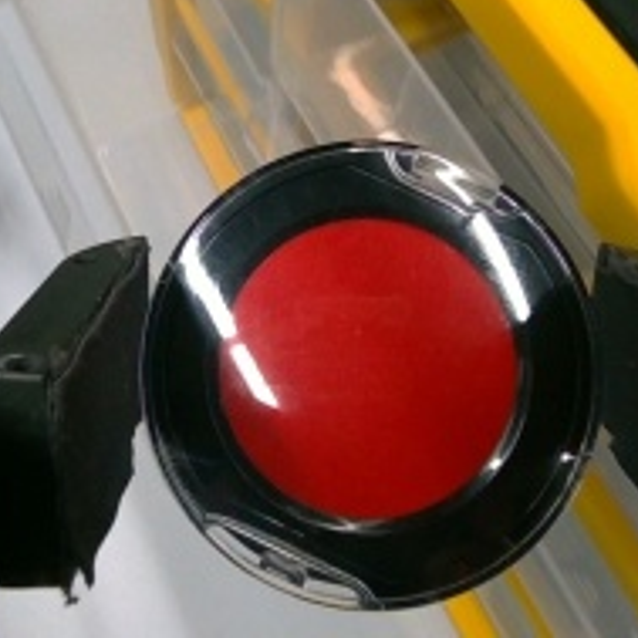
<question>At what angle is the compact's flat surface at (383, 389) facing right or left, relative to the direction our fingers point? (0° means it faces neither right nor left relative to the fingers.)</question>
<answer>2° right</answer>
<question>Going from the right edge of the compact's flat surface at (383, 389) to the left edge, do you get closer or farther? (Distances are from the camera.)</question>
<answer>closer</answer>
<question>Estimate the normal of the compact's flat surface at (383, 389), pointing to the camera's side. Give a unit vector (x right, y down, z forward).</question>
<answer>[0.07, 0.05, -1.00]</answer>
